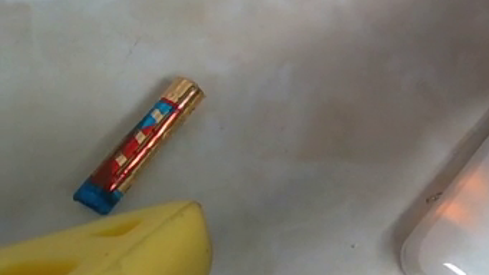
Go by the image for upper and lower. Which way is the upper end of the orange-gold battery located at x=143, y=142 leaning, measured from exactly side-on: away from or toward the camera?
away

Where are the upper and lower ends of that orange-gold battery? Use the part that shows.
x=194, y=84 and x=87, y=206

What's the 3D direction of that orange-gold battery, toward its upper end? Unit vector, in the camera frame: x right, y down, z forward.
x=0.56, y=-0.78, z=0.28

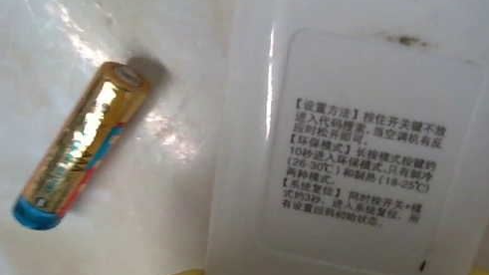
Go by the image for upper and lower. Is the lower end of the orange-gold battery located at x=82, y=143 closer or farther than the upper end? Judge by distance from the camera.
farther

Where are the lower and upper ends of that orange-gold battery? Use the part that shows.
x=28, y=227 and x=131, y=68

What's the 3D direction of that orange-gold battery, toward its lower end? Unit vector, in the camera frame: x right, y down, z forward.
x=-0.57, y=0.76, z=0.31

